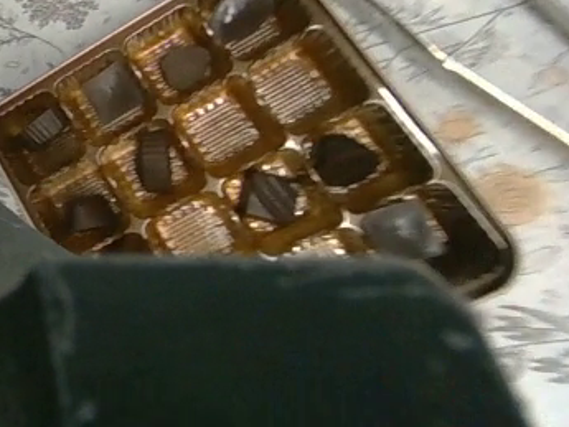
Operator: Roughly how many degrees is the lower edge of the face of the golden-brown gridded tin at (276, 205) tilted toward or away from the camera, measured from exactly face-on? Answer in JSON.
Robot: {"direction": "away", "degrees": 3}
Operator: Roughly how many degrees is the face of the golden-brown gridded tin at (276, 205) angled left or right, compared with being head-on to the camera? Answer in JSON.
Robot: {"direction": "right", "degrees": 7}
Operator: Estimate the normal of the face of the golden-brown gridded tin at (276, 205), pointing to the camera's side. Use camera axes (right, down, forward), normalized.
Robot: [0.13, 0.06, -0.99]
